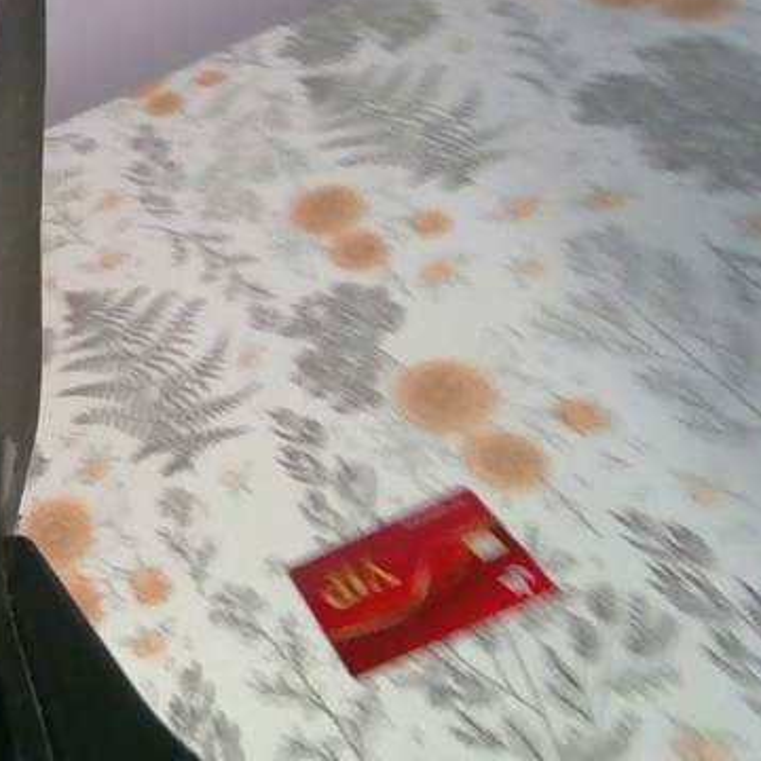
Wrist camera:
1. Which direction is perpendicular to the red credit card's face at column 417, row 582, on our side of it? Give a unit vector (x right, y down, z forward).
x=-0.09, y=-0.60, z=-0.79
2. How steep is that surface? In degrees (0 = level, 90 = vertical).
0°
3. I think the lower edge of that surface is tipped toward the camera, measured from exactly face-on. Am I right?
yes
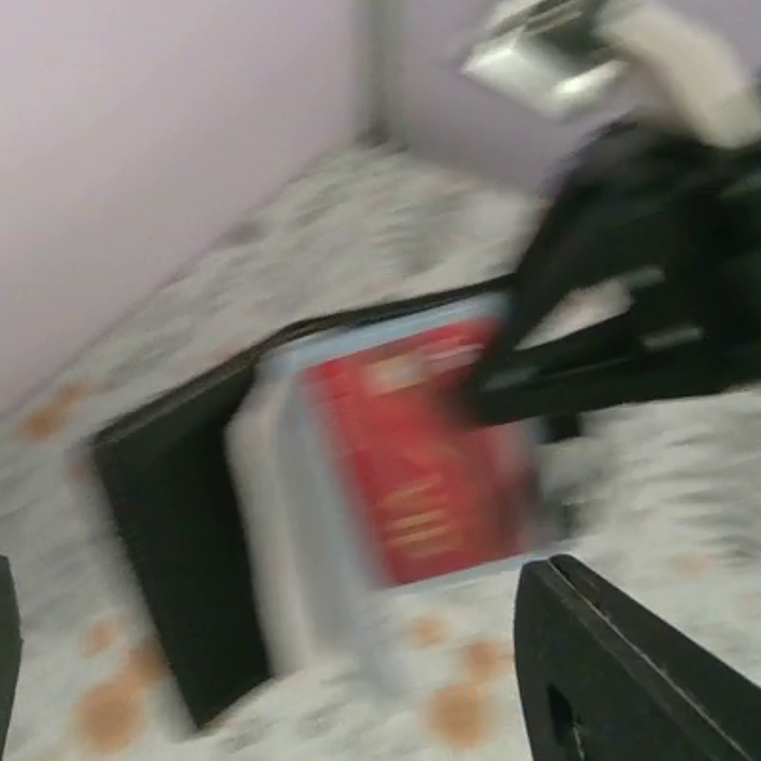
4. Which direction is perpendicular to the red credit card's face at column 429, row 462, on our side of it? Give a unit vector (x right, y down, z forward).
x=0.08, y=0.35, z=-0.93
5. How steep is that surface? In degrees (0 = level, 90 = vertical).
63°
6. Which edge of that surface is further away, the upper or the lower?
lower
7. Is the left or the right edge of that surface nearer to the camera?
left
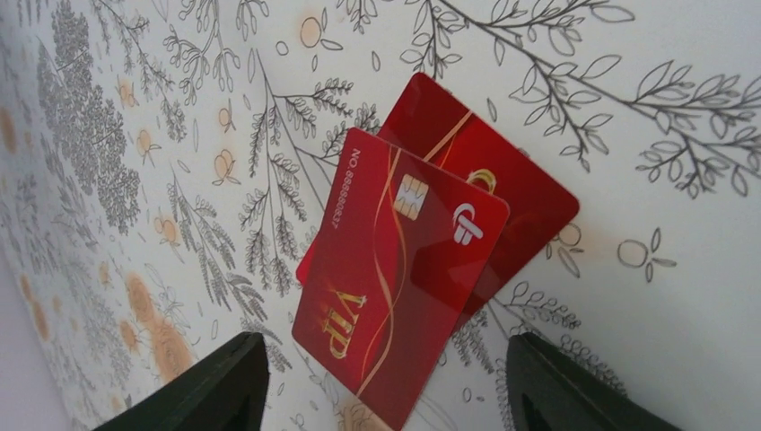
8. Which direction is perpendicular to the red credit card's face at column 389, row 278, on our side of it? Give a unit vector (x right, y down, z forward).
x=-0.58, y=0.16, z=-0.80
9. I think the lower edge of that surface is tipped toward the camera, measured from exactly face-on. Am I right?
no
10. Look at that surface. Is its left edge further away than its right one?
yes
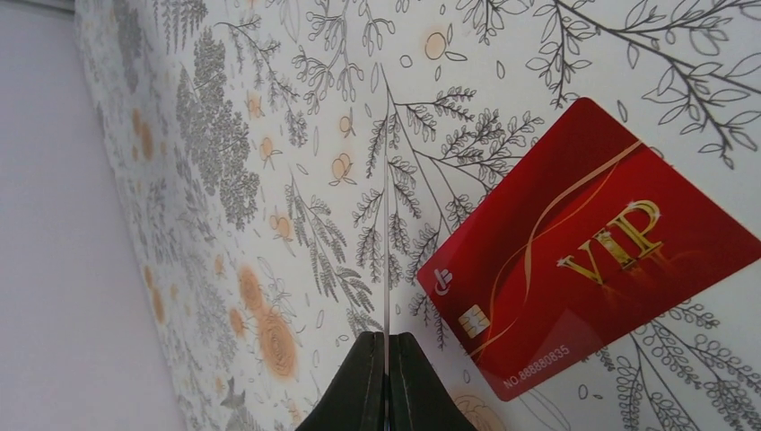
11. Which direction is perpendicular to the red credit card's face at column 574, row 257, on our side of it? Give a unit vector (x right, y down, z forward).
x=-0.71, y=0.10, z=-0.70
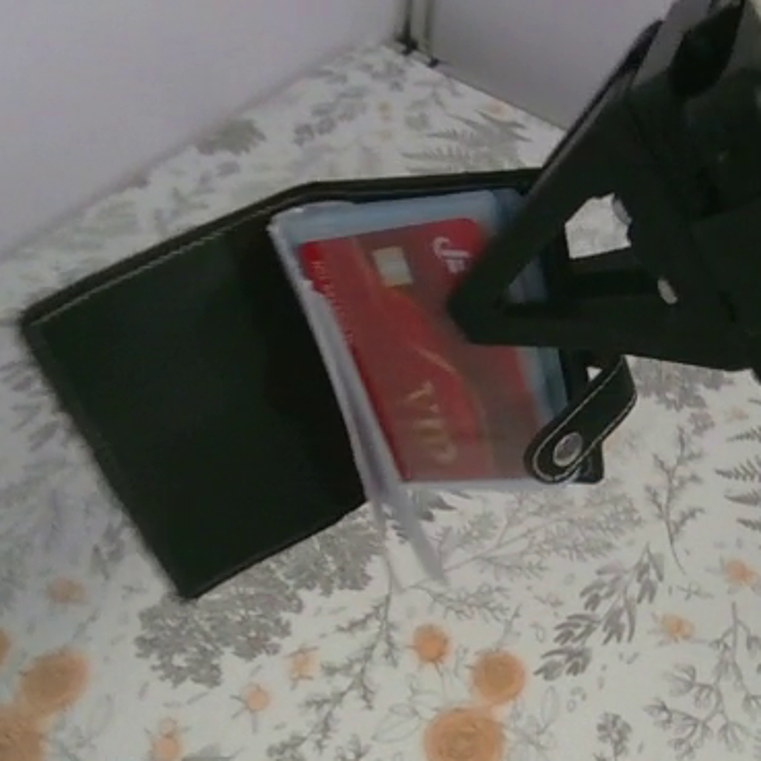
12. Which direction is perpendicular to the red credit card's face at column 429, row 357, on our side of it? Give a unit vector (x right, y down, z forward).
x=-0.37, y=0.52, z=-0.77
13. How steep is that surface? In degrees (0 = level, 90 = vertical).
78°
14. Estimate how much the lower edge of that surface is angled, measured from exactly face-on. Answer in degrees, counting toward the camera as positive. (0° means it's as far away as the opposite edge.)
-32
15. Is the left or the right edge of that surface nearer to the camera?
right
